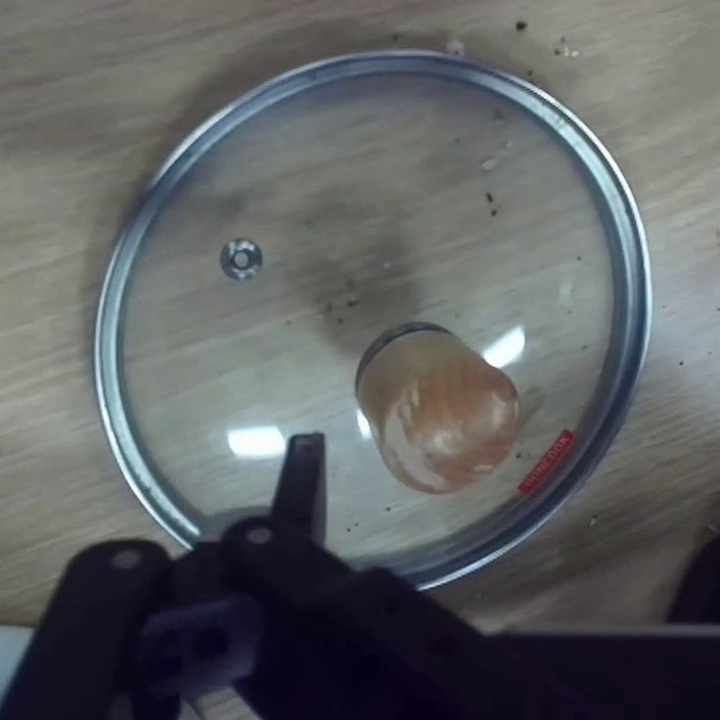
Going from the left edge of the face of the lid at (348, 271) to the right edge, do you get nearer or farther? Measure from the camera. Farther
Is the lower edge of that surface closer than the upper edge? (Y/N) N
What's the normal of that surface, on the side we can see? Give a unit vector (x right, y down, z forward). x=0.24, y=0.37, z=-0.90
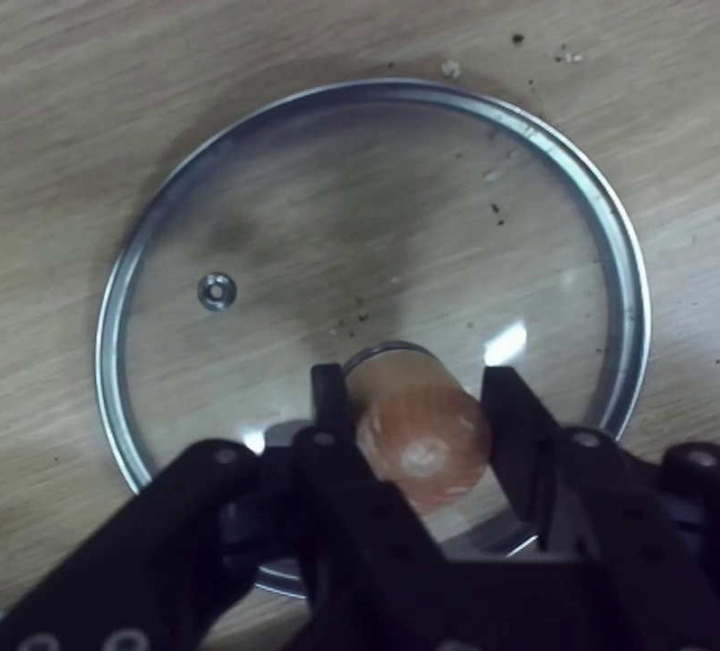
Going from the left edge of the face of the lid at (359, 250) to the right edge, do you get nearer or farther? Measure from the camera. Farther
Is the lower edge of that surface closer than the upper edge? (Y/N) N
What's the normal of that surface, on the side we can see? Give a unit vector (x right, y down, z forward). x=0.18, y=0.35, z=-0.92
